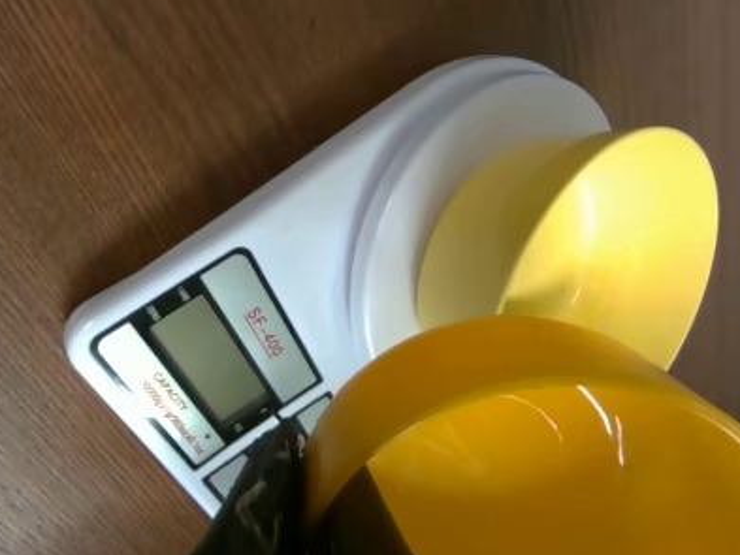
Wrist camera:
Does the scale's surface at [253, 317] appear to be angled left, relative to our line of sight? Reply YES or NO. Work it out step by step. Normal (right, down, forward): (0.51, 0.41, -0.75)
Result: NO
